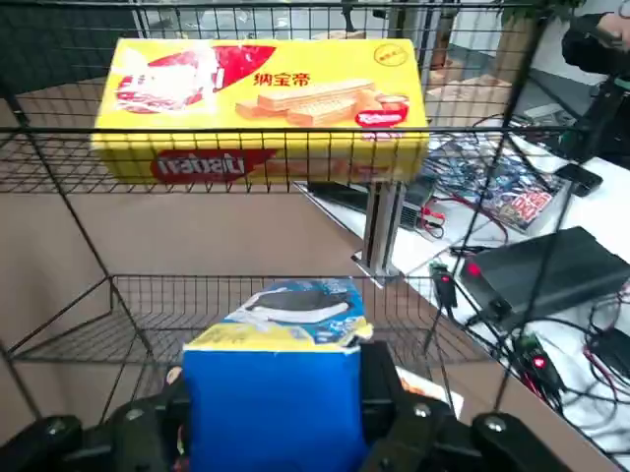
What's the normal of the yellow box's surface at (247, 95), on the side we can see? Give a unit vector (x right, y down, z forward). (0.00, -0.45, -0.89)
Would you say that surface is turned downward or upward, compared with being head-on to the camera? up
